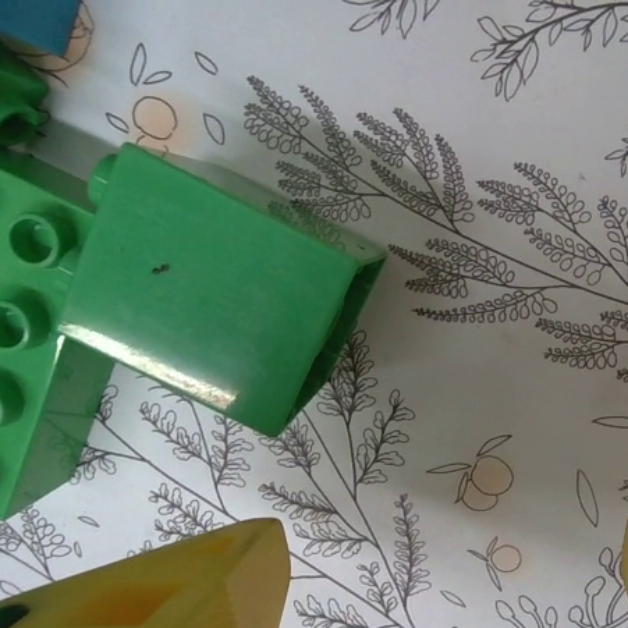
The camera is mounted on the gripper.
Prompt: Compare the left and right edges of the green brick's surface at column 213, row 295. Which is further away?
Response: Left

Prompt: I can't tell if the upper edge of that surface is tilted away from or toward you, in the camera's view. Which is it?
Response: Toward

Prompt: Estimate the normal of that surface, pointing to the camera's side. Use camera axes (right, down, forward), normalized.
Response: [-0.22, 0.17, -0.96]

